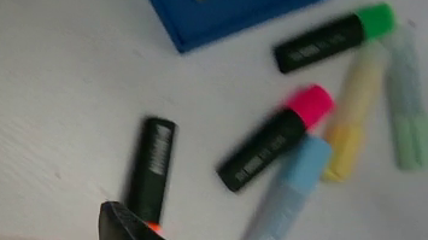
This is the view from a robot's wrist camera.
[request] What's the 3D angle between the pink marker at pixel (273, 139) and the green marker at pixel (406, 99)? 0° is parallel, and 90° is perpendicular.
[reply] 57 degrees
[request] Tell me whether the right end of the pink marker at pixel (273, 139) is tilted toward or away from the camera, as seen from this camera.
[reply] away
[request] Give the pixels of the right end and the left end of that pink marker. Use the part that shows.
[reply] (326, 90) and (224, 184)
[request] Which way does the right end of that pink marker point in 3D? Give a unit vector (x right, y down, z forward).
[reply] (0.65, -0.60, 0.46)
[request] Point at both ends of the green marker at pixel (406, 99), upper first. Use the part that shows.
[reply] (399, 27) and (413, 170)
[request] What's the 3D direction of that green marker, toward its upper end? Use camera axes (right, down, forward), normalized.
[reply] (-0.11, -0.99, 0.04)
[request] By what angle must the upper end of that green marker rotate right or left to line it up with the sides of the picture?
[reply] turn it 6 degrees right
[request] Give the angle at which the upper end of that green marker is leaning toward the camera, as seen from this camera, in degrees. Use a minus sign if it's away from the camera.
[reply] -2
